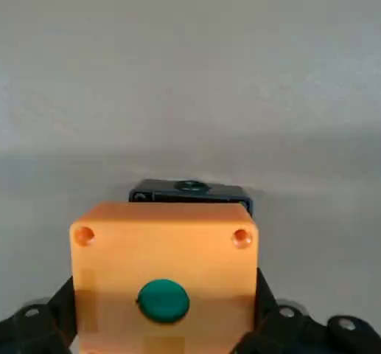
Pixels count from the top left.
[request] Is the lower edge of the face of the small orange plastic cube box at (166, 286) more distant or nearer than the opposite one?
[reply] more distant
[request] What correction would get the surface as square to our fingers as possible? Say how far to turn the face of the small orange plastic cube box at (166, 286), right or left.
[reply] turn it 1° left
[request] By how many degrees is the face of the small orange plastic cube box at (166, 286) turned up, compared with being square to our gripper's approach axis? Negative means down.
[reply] -1
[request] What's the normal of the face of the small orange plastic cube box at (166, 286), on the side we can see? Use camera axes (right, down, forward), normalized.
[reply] [0.01, 0.14, -0.99]
